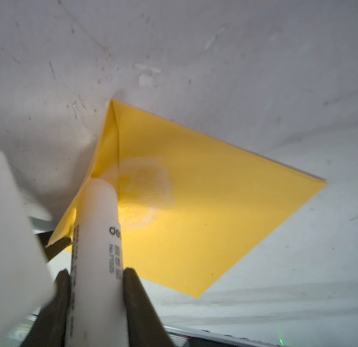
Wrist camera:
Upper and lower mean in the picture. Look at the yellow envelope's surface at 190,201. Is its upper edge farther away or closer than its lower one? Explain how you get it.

Normal (right, down, forward): x=0.18, y=0.56, z=-0.81
Result: closer

